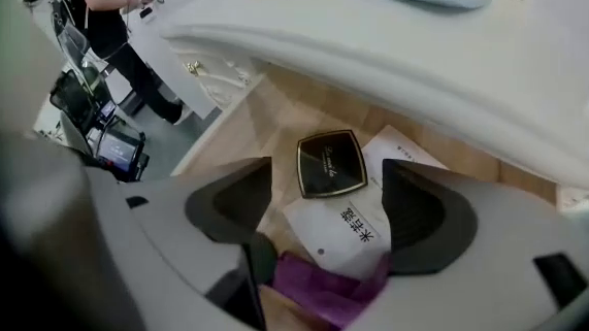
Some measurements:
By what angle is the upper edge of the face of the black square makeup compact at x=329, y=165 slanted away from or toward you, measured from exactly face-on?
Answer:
7 degrees away from me
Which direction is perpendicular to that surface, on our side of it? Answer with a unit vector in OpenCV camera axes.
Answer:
x=-0.26, y=-0.14, z=-0.96
